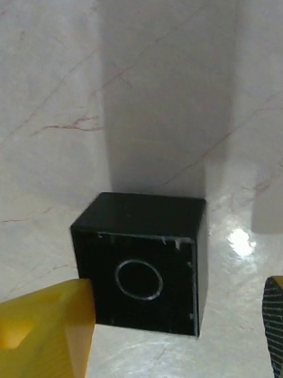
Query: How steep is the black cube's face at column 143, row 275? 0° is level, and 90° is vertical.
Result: 6 deg
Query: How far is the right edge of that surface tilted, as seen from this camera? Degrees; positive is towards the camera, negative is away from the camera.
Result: 19
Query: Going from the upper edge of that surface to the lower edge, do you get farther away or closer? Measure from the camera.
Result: farther away
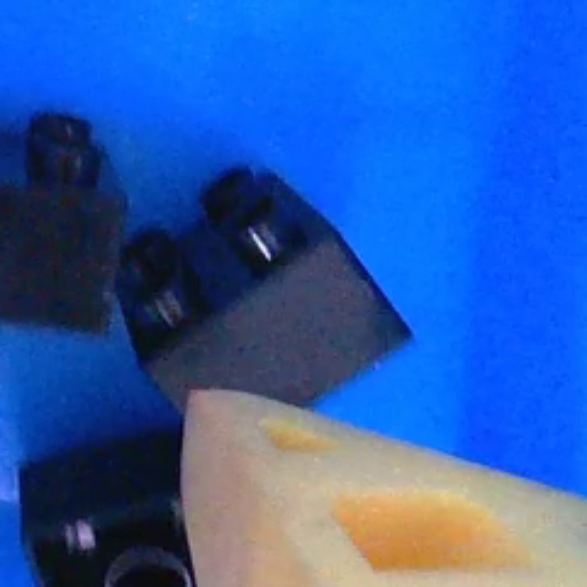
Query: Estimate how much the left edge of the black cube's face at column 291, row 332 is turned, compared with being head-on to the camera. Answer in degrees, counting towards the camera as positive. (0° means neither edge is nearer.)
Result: 16
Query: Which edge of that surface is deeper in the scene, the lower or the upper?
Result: lower
